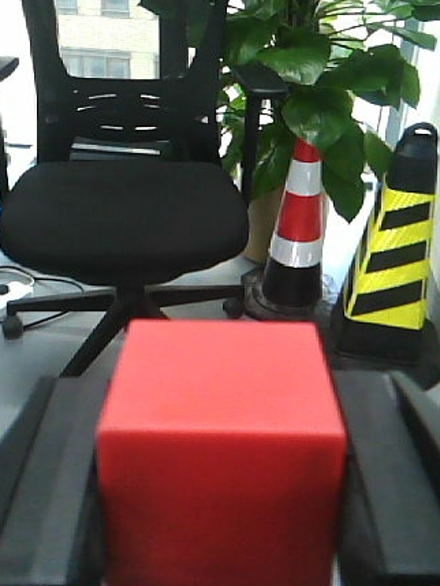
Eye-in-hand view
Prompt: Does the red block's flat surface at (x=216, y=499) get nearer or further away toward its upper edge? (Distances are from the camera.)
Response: nearer

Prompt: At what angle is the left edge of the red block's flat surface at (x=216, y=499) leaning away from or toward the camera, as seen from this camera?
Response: toward by 1 degree

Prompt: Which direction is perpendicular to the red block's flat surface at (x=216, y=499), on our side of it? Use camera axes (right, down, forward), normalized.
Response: x=0.01, y=0.44, z=-0.90

